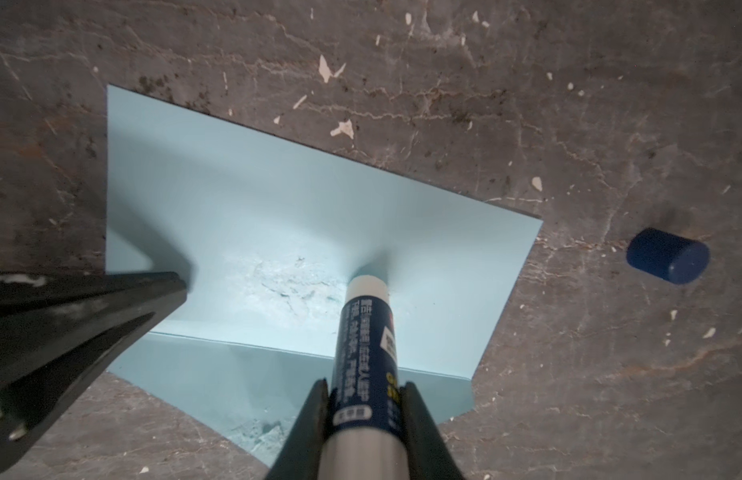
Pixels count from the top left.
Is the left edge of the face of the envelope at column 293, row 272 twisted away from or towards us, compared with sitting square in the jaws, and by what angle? Towards us by 7 deg
